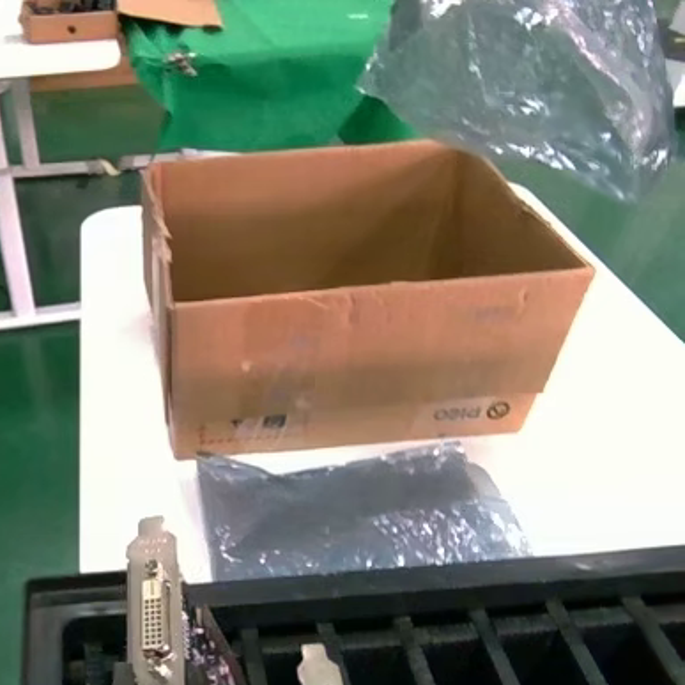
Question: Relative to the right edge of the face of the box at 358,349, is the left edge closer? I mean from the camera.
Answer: yes

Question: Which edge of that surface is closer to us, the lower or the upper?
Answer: the upper edge

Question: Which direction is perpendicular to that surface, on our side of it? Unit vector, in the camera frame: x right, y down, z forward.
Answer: (0.27, 0.63, -0.73)

